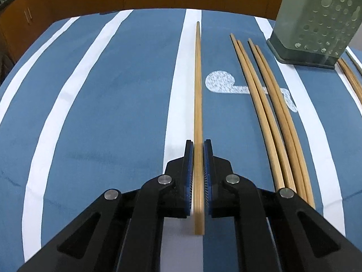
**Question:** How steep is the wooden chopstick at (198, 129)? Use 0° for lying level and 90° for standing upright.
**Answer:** 0°.

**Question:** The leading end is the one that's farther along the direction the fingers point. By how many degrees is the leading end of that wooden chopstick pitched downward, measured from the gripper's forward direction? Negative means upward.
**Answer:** -36

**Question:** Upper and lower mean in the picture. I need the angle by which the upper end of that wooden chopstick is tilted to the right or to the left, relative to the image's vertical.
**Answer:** 0°.

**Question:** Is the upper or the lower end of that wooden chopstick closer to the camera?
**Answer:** The lower end.

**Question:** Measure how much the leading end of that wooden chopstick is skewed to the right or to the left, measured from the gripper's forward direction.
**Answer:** 0°.

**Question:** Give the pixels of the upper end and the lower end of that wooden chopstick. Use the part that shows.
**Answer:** (197, 21) and (199, 235)

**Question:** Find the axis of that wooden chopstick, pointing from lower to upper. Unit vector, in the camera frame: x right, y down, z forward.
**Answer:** [0.05, -0.89, 0.46]

